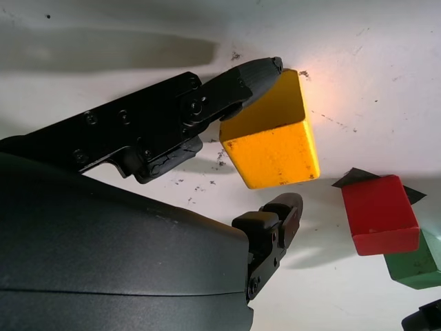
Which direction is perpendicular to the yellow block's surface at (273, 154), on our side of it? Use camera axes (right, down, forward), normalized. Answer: x=-0.10, y=0.74, z=-0.66
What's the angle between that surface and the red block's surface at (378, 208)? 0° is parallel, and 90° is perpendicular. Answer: 87 deg
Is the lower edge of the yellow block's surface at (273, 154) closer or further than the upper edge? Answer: Further
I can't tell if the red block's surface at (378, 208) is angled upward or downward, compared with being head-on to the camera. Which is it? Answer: Upward
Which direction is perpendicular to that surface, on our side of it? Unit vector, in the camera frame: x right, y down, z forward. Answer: x=-0.48, y=-0.59, z=-0.65
